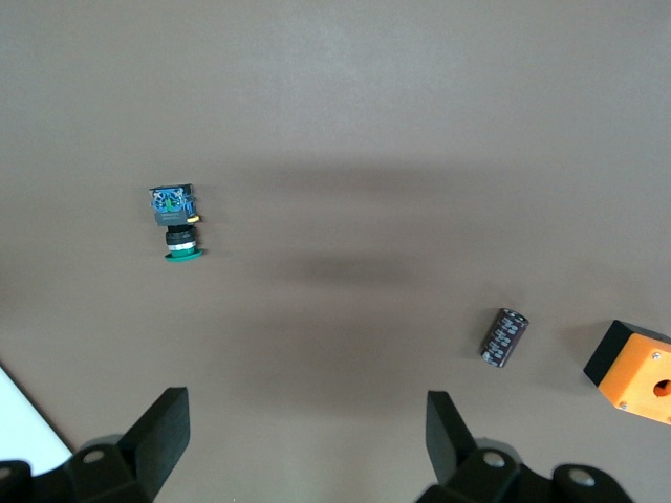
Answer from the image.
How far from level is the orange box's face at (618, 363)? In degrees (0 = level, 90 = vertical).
90 degrees
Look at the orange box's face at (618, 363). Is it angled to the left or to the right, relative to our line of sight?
left
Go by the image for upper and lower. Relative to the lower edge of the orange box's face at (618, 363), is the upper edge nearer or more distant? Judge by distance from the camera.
more distant
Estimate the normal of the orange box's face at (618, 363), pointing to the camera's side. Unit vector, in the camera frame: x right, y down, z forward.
(-0.94, -0.32, -0.06)
